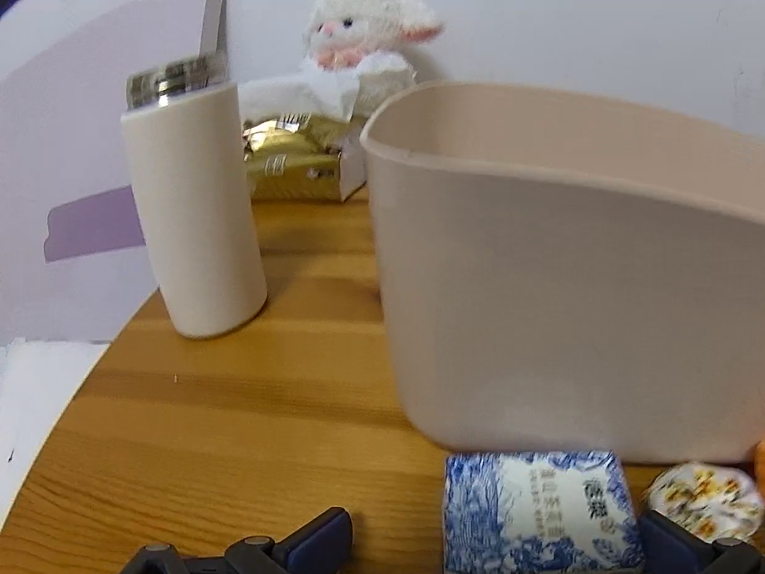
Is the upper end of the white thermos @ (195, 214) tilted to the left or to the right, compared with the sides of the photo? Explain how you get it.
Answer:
Ends: upper (174, 96); lower (228, 332)
Result: Left.
